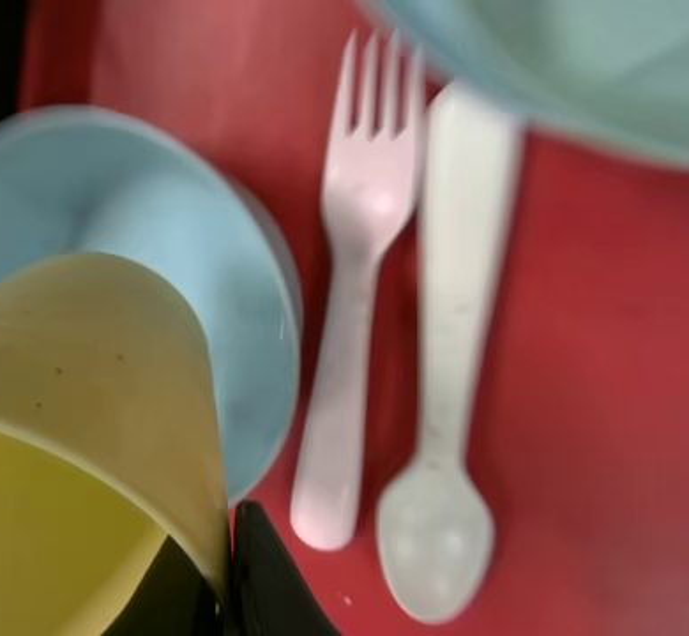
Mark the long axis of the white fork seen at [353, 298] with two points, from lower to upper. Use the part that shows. [315, 548] and [391, 34]
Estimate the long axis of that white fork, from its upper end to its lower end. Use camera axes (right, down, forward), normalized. [-0.13, 0.95, 0.29]
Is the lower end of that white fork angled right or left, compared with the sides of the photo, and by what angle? left by 8°
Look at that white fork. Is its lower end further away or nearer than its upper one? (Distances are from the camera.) further away
